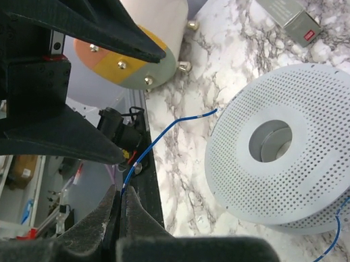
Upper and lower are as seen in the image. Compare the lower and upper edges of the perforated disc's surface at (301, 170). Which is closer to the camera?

lower

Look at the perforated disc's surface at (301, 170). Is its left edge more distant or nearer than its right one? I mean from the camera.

more distant

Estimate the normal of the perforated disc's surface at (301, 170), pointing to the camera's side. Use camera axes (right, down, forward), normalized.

x=-0.74, y=-0.37, z=-0.57

